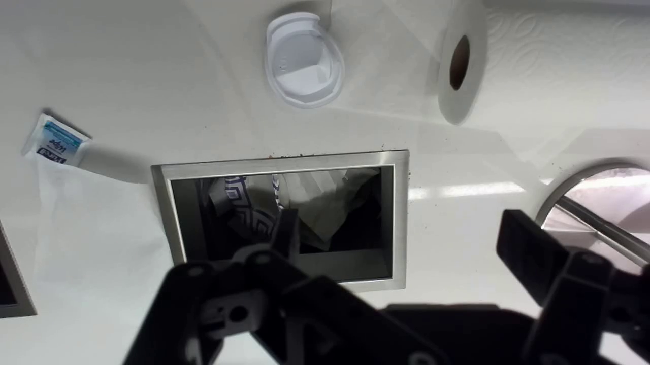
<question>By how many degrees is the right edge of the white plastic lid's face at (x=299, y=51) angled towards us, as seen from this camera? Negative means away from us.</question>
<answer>7</answer>
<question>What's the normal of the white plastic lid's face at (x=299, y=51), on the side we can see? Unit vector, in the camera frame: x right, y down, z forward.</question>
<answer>(-0.06, 0.22, -0.97)</answer>
